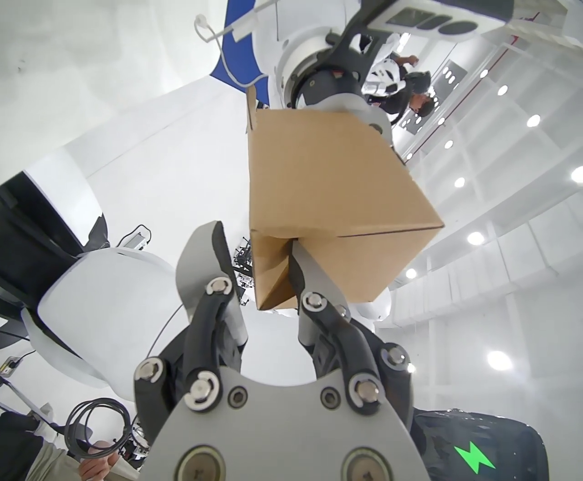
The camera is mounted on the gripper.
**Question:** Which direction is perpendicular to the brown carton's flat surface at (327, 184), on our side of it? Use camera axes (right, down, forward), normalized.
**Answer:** (0.08, -0.60, -0.80)

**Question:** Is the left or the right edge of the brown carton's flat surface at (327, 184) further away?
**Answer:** Right

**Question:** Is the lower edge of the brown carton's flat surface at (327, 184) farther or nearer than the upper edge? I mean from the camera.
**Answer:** Nearer

